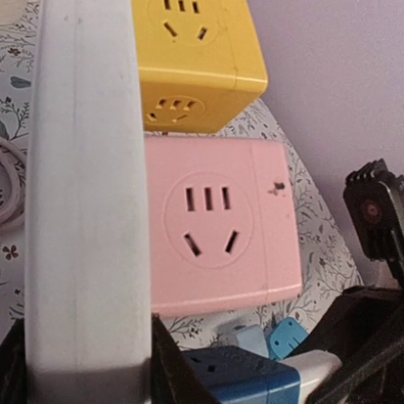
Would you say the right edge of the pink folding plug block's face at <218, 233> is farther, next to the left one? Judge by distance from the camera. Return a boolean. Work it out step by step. Normal (right, down, forward): (0.37, -0.20, -0.91)
Result: true
